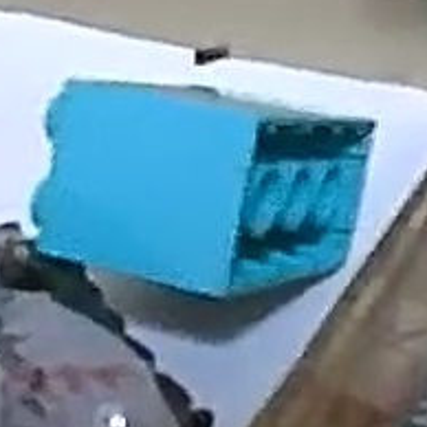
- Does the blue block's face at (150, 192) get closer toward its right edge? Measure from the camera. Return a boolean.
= true
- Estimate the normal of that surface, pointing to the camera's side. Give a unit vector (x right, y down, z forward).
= [-0.42, 0.05, -0.91]
